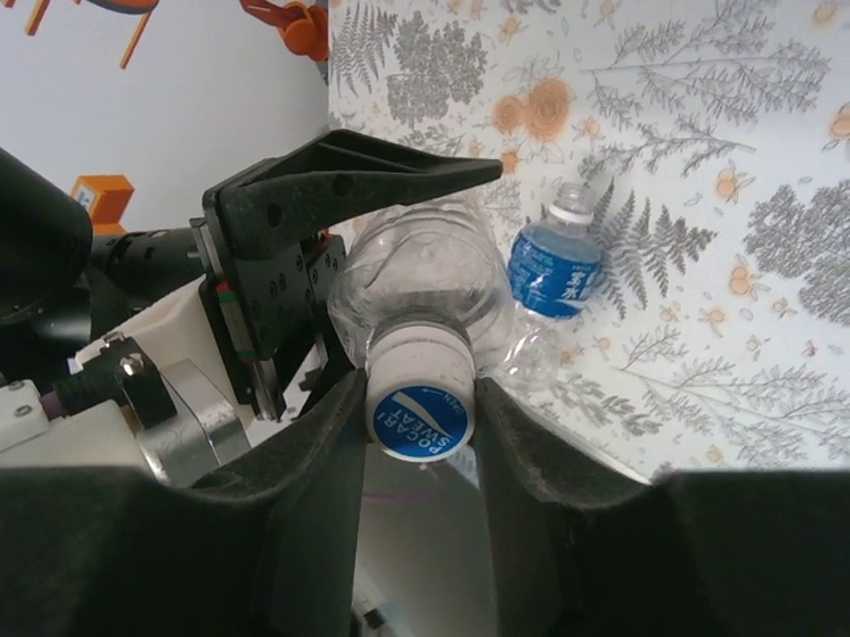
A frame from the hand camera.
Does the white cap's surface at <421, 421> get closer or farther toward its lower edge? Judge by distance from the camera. farther
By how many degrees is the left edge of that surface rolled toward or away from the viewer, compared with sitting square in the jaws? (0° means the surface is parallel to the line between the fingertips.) 1° away
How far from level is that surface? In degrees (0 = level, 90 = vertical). 52°
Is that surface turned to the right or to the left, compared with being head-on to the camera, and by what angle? 2° left
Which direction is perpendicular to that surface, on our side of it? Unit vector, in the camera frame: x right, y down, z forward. [-0.02, 0.43, -0.90]
